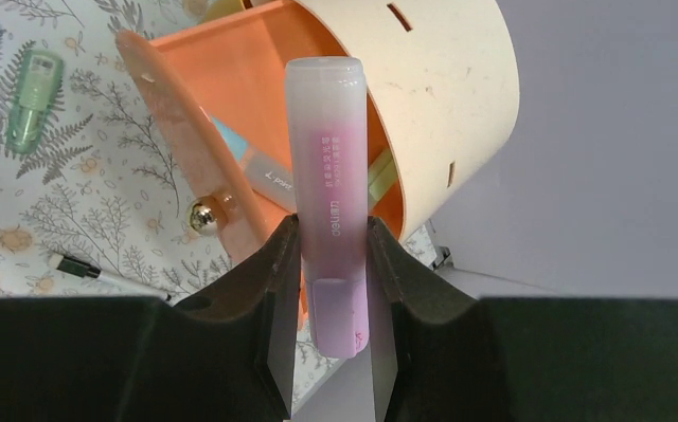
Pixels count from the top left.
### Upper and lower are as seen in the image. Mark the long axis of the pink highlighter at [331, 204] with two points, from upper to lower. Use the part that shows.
[324, 57] and [339, 358]

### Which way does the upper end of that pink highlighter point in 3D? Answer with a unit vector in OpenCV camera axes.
x=-0.04, y=-0.87, z=-0.50

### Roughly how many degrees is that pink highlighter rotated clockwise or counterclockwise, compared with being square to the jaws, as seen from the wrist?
2° CCW

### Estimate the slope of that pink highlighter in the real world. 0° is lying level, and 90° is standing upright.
16°

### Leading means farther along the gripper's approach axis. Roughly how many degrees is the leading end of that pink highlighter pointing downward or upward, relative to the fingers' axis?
65° up

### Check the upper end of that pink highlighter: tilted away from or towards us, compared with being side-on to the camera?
Towards

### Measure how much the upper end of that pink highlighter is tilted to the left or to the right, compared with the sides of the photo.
3° left

